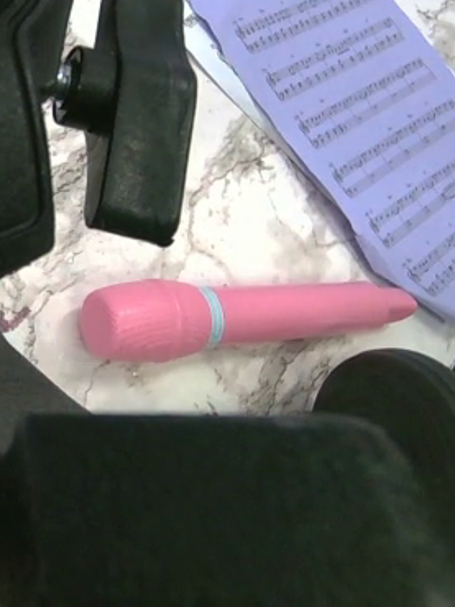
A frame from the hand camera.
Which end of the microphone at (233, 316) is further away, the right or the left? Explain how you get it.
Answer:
Ends: right (416, 303); left (79, 327)
Axis, left to right (right, down, forward): (0.70, -0.06, 0.71)
Result: right
